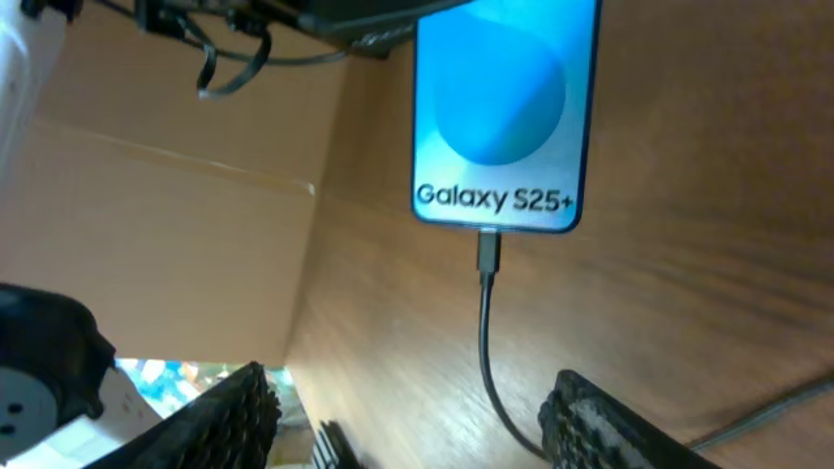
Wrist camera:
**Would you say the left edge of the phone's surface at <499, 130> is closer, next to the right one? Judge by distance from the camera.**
No

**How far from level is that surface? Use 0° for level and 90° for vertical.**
46 deg

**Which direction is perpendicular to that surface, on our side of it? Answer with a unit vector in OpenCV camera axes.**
[-0.33, 0.16, -0.93]

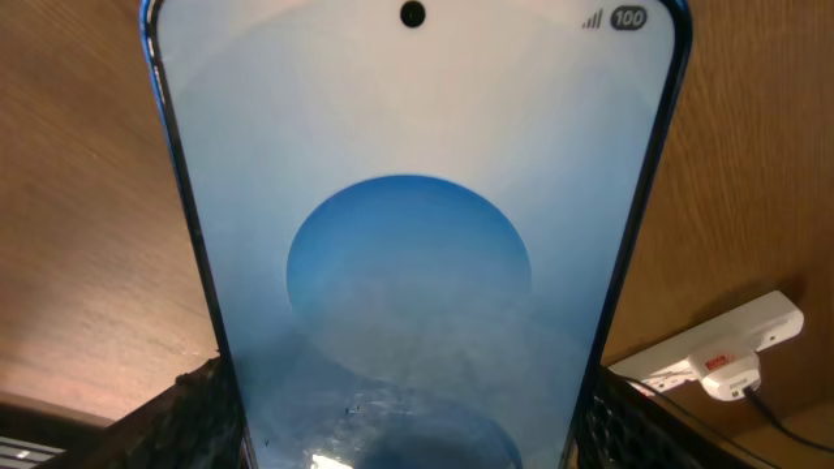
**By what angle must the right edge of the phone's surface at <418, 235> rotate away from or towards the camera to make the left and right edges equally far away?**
0 deg

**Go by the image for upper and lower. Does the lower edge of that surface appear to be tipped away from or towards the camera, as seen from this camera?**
Away

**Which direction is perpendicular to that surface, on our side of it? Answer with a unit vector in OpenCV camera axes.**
[-0.01, 0.43, -0.90]

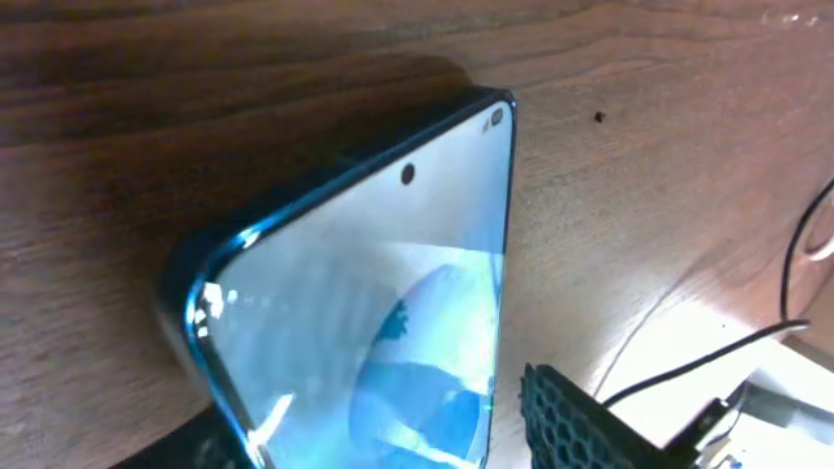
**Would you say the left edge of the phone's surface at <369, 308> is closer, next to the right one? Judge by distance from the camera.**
Yes

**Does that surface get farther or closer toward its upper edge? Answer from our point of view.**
Closer

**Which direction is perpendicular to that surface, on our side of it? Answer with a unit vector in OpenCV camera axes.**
[0.67, 0.36, -0.64]

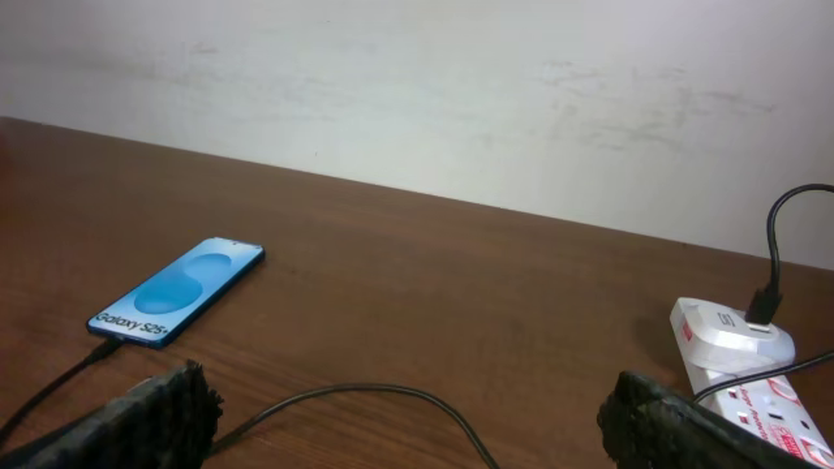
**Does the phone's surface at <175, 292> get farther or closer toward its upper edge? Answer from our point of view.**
Farther

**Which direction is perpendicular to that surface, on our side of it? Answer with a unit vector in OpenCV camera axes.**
[0.06, -0.88, -0.48]

